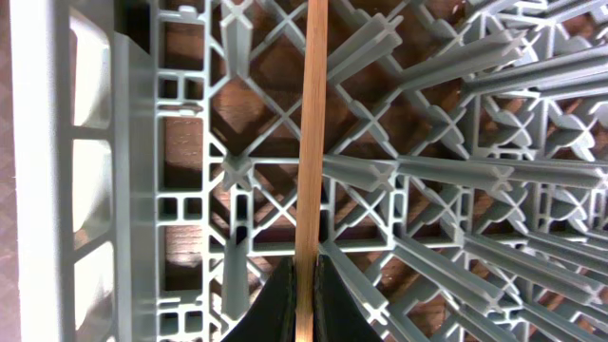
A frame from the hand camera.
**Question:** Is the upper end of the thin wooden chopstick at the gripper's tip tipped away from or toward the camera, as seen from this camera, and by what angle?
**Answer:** 4° toward the camera.

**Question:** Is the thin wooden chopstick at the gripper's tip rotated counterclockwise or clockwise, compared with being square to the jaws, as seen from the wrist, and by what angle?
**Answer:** 3° clockwise.

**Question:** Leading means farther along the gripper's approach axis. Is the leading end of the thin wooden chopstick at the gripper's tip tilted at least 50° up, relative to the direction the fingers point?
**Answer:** Yes.

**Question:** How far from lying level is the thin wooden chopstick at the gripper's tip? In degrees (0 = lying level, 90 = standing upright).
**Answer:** 0°.

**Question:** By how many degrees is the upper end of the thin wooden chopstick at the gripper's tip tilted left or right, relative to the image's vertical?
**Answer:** 3° right.

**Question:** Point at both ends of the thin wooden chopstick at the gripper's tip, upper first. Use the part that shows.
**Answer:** 320,0 and 301,341

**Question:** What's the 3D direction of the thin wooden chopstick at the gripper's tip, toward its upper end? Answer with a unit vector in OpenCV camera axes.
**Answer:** [0.06, -1.00, -0.05]

